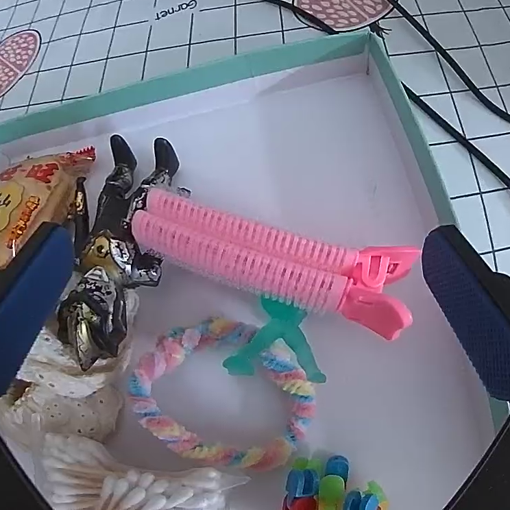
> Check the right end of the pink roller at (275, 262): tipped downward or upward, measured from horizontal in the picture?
Down
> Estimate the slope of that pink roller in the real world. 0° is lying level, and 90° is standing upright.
3 degrees
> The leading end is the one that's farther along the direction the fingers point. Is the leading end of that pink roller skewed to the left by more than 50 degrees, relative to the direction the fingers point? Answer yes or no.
Yes
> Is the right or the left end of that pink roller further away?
Left
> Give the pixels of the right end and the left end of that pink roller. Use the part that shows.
(418, 300) and (135, 212)
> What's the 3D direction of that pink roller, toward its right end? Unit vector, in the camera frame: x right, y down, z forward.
(0.93, 0.31, -0.19)
